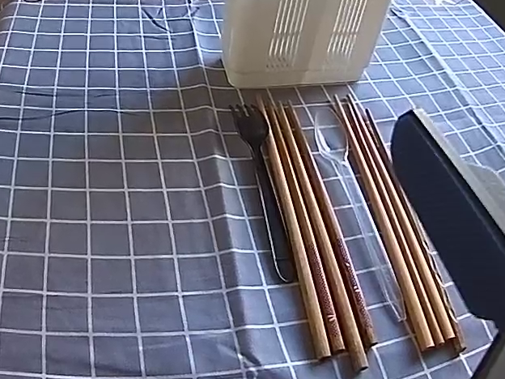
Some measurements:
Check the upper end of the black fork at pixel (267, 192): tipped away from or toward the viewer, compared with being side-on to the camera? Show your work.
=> Ends: upper (246, 101); lower (286, 283)
Axis, lower to upper (right, down, forward): [-0.16, -0.80, 0.57]
Result: away from the viewer
